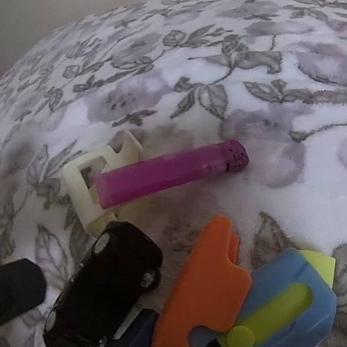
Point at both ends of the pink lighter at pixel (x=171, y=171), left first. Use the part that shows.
(x=97, y=194) and (x=247, y=151)

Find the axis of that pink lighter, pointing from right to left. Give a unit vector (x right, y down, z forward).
x=-0.94, y=0.25, z=-0.24

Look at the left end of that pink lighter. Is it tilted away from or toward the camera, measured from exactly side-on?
Toward the camera

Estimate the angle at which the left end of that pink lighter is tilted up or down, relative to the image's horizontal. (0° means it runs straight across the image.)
16° down

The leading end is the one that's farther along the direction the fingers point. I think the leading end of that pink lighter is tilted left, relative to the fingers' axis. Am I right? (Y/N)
N

